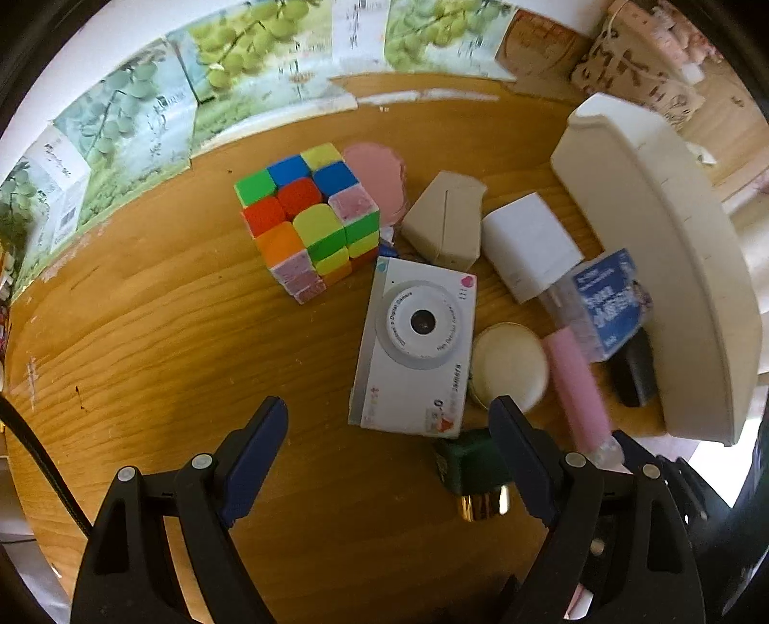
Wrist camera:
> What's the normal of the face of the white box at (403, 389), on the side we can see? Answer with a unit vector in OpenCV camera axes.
x=0.09, y=-0.25, z=-0.96
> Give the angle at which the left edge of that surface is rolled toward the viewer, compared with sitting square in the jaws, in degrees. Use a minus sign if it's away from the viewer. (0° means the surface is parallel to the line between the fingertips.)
5
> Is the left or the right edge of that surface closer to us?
the left edge
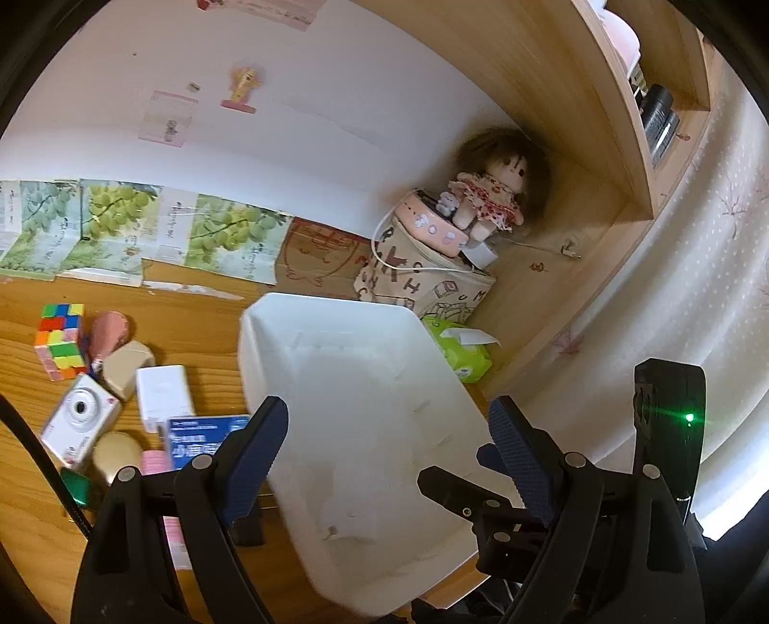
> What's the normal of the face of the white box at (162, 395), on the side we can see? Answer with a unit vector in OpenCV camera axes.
x=0.50, y=-0.70, z=-0.51
